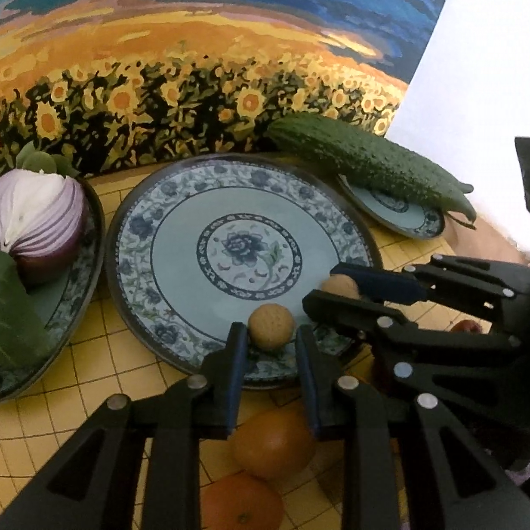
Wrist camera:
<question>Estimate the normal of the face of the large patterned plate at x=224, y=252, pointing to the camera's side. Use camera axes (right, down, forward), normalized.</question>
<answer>[0.25, -0.55, -0.80]</answer>
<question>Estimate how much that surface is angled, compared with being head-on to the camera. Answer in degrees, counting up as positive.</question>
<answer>36</answer>
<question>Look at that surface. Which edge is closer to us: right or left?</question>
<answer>the left edge</answer>
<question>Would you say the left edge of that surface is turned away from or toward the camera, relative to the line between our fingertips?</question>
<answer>toward the camera</answer>
